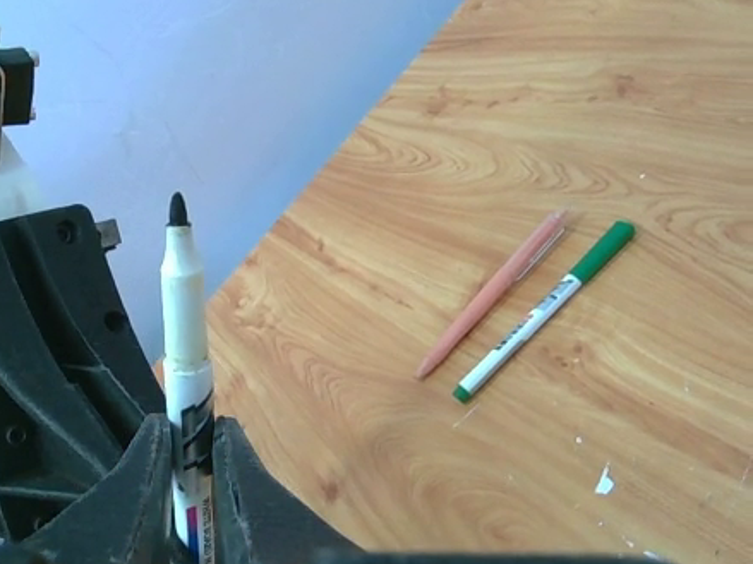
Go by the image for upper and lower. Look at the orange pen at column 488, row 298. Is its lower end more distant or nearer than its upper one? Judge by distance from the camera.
nearer

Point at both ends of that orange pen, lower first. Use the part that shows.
column 416, row 376 and column 566, row 212

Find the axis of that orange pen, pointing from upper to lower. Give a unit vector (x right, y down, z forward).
[-0.65, 0.76, -0.07]

